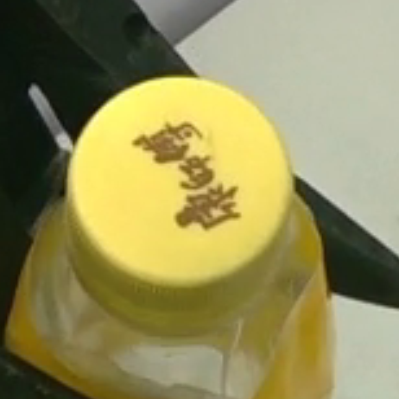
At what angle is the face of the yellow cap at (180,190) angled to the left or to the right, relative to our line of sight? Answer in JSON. {"direction": "left", "degrees": 1}
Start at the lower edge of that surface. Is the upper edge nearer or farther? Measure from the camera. farther
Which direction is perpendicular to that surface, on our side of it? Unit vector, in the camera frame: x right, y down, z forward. x=0.00, y=-0.32, z=-0.95
